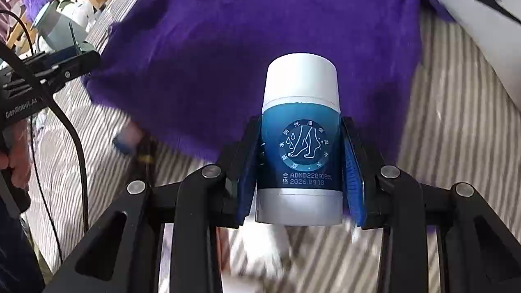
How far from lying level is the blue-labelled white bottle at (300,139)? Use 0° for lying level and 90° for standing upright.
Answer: 3°
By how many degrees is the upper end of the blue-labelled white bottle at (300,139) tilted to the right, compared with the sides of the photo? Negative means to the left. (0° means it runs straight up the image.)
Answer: 2
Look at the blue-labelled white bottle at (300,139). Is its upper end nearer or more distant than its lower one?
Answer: more distant
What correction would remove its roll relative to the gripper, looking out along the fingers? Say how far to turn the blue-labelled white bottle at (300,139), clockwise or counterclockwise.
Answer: turn it 2° CCW
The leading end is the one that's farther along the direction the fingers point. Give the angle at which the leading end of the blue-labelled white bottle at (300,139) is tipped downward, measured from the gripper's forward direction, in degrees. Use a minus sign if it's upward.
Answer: -47
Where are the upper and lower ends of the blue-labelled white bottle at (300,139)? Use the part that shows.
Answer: (303,53) and (297,225)
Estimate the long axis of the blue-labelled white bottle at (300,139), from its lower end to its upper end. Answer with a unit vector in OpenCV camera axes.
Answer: [0.08, -0.99, 0.13]
